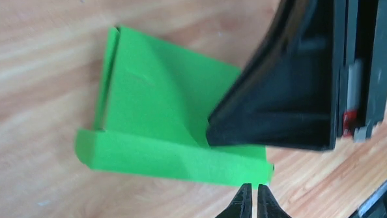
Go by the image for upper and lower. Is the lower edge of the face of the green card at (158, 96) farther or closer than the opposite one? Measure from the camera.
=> Closer
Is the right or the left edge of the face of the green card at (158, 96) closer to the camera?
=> Left
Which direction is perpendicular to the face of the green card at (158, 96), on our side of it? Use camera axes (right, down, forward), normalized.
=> [0.38, -0.44, -0.82]
